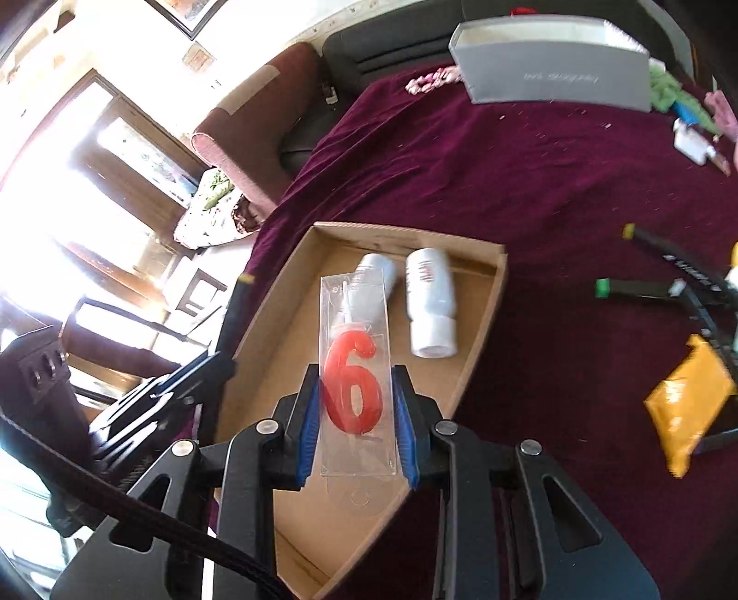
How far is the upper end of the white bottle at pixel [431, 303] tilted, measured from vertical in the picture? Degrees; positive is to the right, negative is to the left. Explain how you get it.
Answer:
Ends: upper [426, 248]; lower [434, 358]
Result: -4
